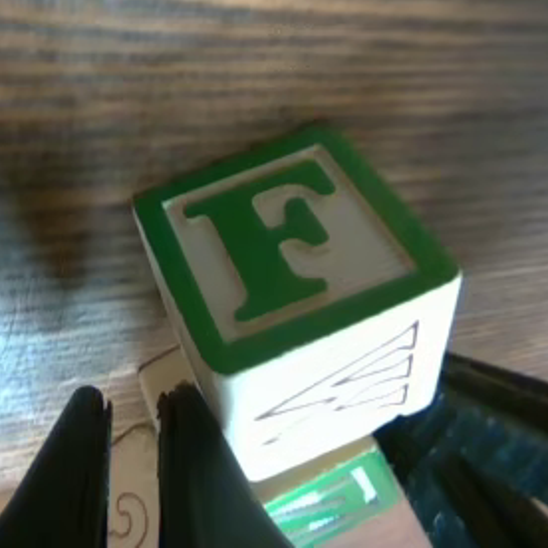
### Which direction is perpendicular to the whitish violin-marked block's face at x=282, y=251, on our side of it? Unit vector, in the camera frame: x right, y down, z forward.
x=-0.01, y=-0.54, z=-0.84

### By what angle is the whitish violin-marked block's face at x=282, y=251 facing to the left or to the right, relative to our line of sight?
0°

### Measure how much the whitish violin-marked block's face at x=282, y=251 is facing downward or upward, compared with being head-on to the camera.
34° upward

